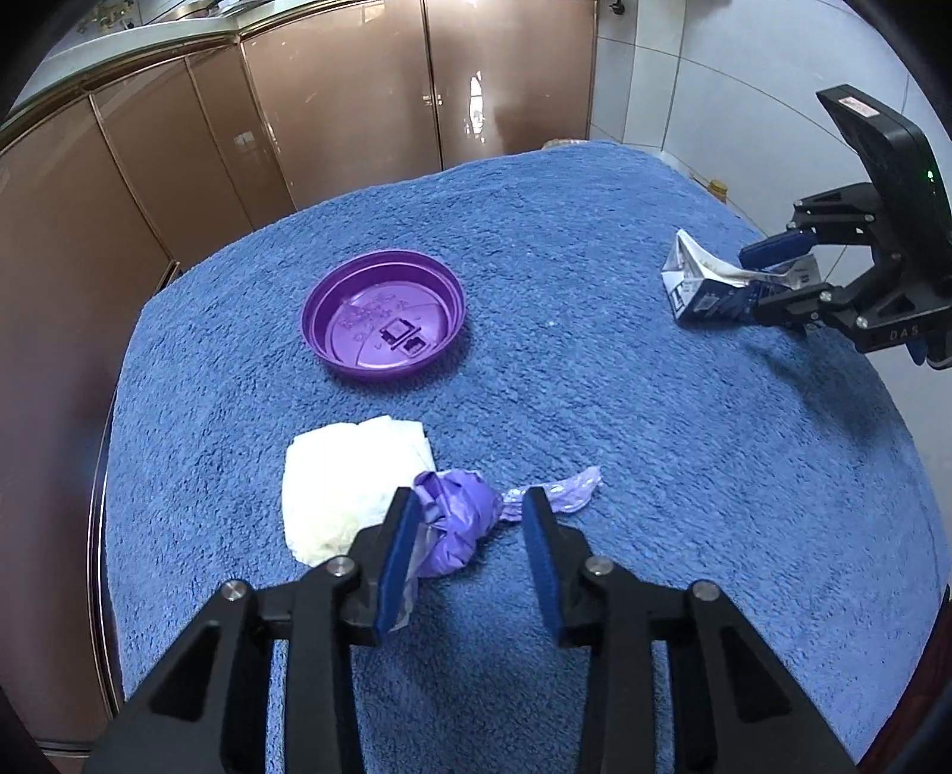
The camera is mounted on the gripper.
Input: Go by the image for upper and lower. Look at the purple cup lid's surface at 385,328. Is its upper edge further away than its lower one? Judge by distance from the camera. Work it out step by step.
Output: Normal (right, down, forward): [-0.04, -0.53, -0.85]
Result: Yes.
